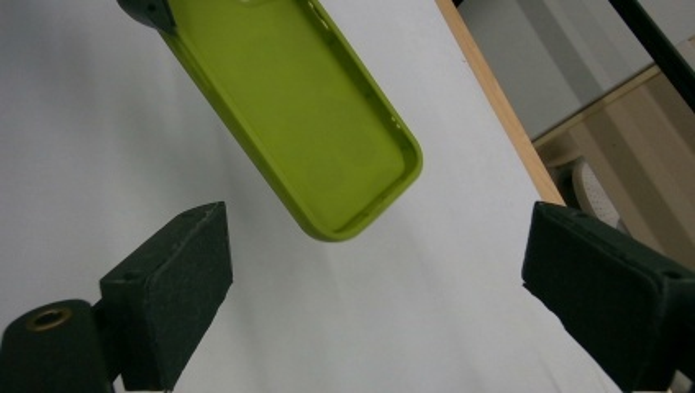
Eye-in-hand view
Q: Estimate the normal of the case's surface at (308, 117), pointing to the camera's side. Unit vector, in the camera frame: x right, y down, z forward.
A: (0.43, -0.24, -0.87)
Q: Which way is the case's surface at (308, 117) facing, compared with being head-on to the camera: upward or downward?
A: up
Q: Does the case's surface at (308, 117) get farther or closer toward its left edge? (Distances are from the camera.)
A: closer
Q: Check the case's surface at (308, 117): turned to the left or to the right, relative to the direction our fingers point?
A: right
